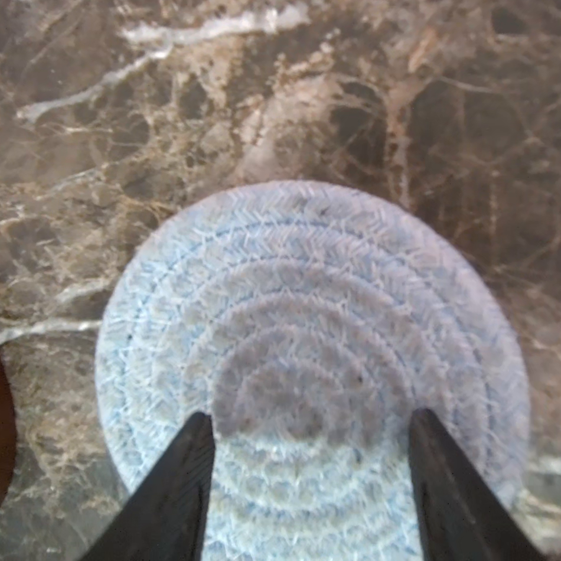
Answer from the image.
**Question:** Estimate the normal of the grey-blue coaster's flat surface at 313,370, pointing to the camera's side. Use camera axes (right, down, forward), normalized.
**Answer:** (-0.20, 0.29, -0.94)

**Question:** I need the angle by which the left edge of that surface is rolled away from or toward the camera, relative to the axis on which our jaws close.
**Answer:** away by 7°

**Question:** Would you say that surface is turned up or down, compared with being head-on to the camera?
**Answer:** down

